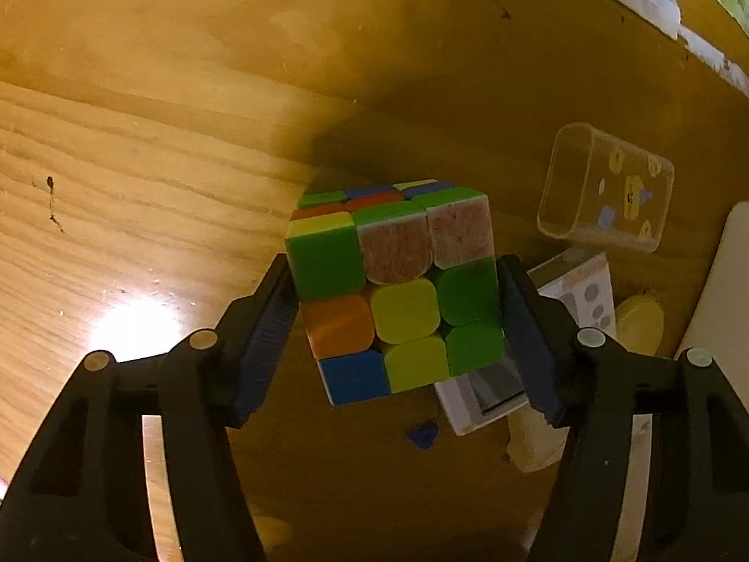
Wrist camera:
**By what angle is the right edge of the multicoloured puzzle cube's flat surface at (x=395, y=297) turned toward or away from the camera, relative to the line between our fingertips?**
8 degrees away.

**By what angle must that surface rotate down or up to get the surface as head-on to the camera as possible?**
Turn it 23 degrees up.

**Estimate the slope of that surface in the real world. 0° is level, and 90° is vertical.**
2 degrees.

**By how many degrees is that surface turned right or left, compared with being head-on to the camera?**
10 degrees right.

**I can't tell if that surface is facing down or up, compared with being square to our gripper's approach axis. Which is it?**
Up.

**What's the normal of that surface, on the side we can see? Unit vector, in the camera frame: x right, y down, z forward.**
(0.11, 0.35, -0.93)

